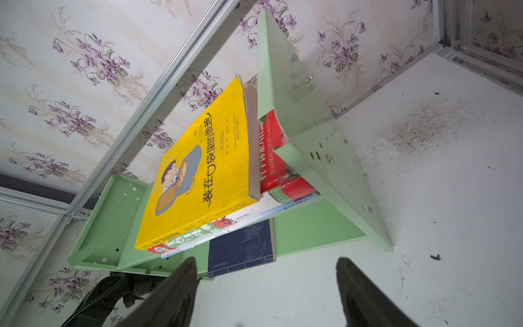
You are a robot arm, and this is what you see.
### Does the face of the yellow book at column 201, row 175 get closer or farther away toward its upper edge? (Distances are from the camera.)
farther away

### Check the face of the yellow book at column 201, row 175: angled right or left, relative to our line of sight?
left

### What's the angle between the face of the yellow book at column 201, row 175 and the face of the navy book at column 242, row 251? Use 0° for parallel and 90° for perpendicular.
2°

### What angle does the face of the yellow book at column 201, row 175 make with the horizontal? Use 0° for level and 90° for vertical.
4°

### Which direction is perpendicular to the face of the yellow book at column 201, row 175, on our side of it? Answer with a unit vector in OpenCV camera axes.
[-0.65, -0.38, -0.66]

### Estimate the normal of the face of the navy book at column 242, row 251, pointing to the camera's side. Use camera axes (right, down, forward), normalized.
[-0.64, -0.41, -0.65]

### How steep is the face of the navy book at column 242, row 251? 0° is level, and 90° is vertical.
3°

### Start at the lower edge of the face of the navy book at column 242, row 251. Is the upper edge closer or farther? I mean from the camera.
farther

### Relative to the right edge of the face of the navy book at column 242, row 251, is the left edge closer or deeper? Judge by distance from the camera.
deeper

